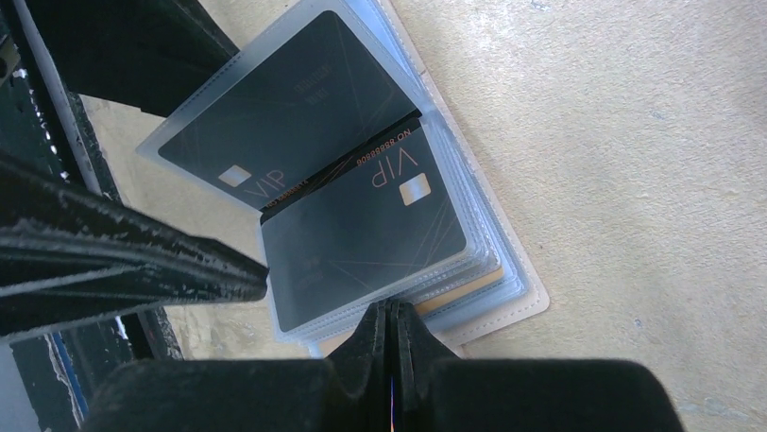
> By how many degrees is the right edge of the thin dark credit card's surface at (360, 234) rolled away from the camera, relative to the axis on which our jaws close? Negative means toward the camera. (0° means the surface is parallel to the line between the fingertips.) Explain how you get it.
Normal (right, down, forward): [-0.51, -0.23, -0.83]
Line between the fingertips: [1.00, 0.00, -0.02]
Result: -30
